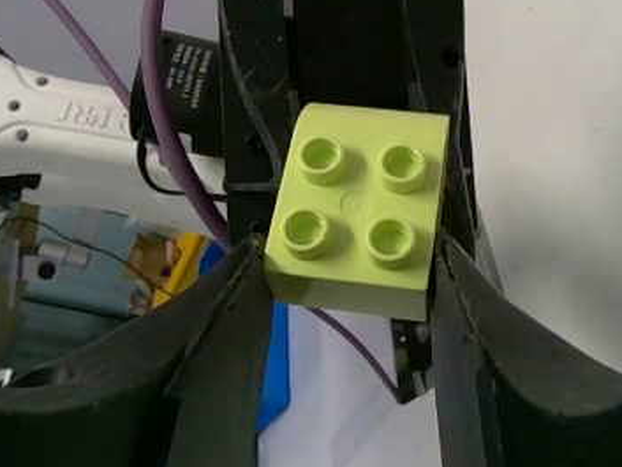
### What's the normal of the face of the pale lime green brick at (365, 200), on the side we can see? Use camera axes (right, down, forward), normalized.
(-0.10, -0.37, -0.92)

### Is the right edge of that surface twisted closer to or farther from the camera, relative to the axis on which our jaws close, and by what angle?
1 degree closer

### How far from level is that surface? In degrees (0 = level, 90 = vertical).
62 degrees

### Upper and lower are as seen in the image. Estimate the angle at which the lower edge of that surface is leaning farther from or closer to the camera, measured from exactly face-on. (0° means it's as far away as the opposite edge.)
25 degrees closer

